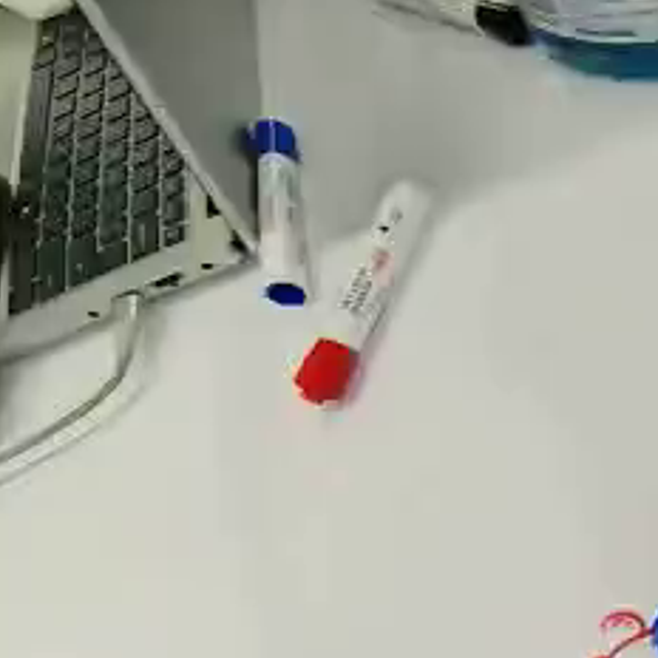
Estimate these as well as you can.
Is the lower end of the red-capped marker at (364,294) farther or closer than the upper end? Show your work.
Ends: lower (312,401); upper (418,187)
Axis, upper to lower (right, down, forward): x=-0.40, y=0.86, z=-0.32
Result: Closer
